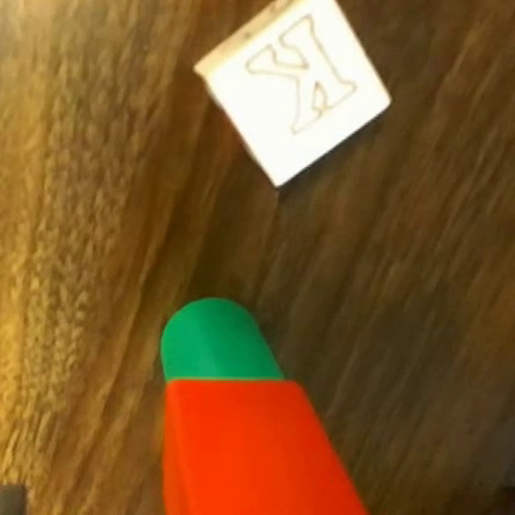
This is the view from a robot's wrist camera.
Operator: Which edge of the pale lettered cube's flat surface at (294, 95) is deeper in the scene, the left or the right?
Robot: The right edge
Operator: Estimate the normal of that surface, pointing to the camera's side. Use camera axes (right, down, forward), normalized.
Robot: [0.16, 0.28, -0.95]
